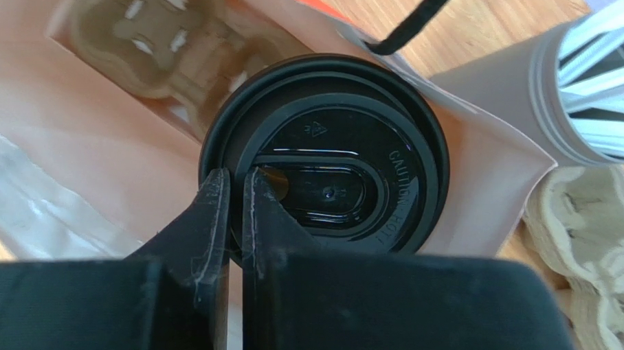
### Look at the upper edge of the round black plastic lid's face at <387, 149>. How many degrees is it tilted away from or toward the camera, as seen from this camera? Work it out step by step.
Normal (right, down, forward): (0.13, 0.28, -0.95)
Result: Toward the camera by 14°.

